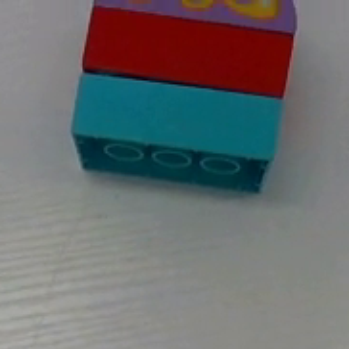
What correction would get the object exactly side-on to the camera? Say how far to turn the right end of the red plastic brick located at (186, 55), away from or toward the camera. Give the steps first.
Ends: right (290, 65); left (84, 46)
Axis, left to right (right, down, forward): [0.99, 0.11, -0.02]
Result: turn it 1° away from the camera
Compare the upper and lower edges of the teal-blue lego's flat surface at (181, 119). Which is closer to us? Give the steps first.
Normal (right, down, forward): [0.01, -0.32, -0.95]
Result: lower
